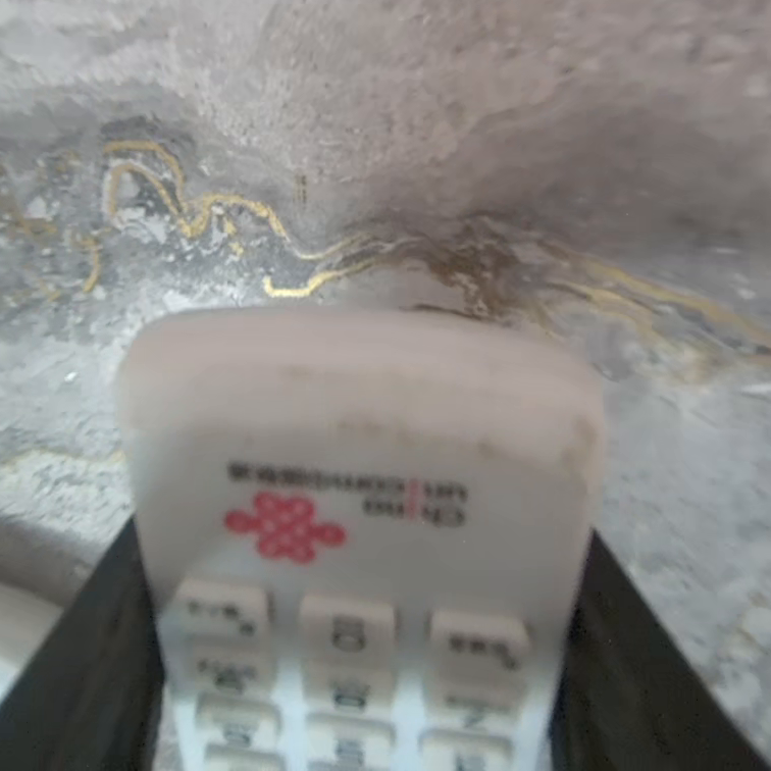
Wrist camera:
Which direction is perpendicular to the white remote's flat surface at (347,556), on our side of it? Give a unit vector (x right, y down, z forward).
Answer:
(-0.07, 0.62, -0.78)
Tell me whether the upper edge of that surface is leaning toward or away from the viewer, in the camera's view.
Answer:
Toward the viewer.
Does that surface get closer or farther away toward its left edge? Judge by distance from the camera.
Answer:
Farther away.
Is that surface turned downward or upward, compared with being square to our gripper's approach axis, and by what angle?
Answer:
Upward by 6°.
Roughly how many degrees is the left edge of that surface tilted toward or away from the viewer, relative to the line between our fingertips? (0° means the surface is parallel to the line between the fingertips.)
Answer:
Away from the viewer by 8°.
